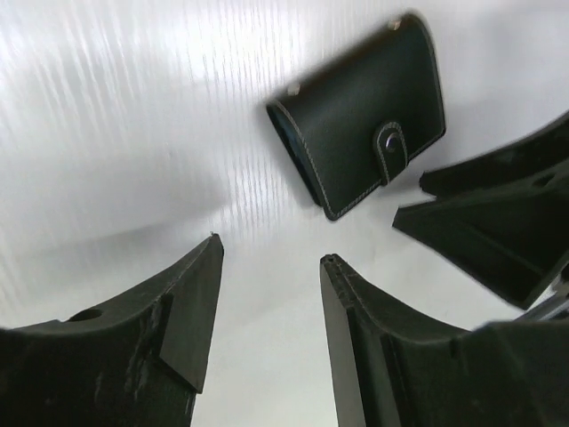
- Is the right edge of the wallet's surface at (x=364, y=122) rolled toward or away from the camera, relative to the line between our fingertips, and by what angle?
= away from the camera by 29 degrees
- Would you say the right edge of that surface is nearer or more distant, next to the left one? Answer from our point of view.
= more distant
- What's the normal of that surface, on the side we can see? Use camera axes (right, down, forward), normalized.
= (0.47, 0.27, -0.84)
